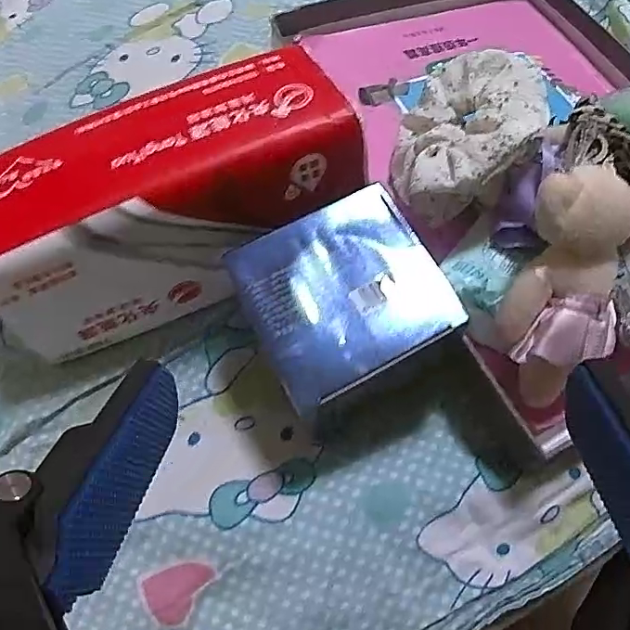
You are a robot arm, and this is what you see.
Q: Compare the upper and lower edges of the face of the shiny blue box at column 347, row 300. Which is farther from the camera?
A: Upper
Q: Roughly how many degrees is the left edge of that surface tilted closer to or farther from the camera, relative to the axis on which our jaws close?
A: Closer by 2 degrees
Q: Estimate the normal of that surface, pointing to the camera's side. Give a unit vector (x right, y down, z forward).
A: (-0.04, -0.37, -0.93)
